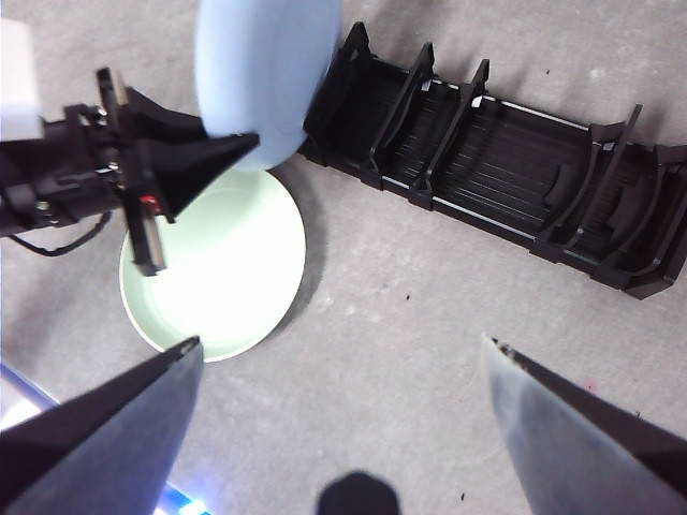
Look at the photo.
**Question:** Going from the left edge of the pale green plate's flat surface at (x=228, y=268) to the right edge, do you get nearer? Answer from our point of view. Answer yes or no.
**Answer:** yes

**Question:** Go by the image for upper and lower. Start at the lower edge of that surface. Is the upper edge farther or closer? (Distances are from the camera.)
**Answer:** farther

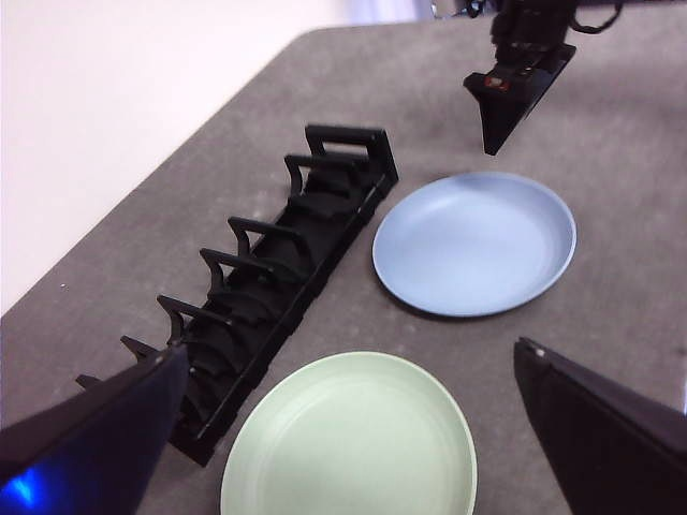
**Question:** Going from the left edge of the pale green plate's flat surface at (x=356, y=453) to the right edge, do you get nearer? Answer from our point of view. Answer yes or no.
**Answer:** yes

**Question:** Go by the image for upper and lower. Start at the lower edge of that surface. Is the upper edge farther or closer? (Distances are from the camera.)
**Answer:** farther

